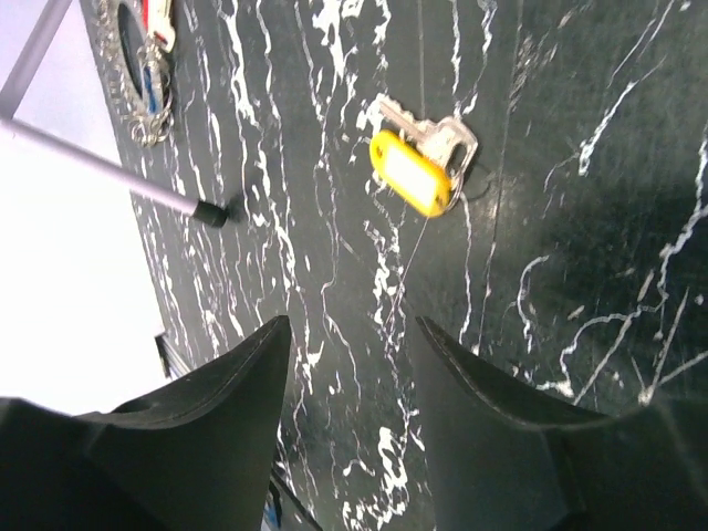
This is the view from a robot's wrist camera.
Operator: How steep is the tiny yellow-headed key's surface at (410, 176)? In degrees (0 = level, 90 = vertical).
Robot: 6 degrees
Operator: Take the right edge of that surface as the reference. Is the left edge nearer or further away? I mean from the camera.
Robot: Further away
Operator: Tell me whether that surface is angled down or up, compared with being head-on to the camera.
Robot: Down
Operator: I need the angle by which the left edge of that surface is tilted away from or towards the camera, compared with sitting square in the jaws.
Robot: Away by 53 degrees
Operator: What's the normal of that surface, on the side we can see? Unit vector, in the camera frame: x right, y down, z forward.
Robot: [-0.80, 0.35, -0.48]
